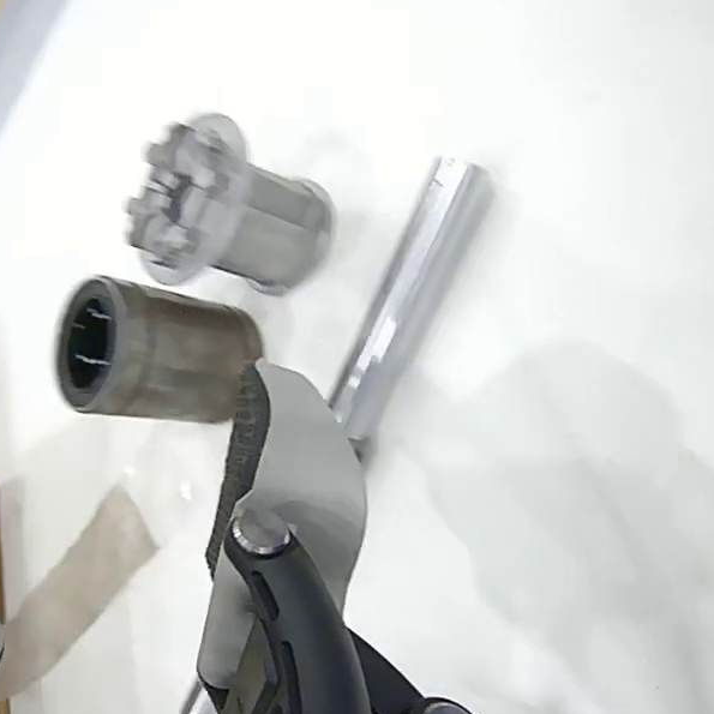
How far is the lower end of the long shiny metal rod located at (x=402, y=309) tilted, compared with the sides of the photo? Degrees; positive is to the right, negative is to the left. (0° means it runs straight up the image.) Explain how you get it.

Ends: lower (x=338, y=438); upper (x=474, y=164)
Result: -26

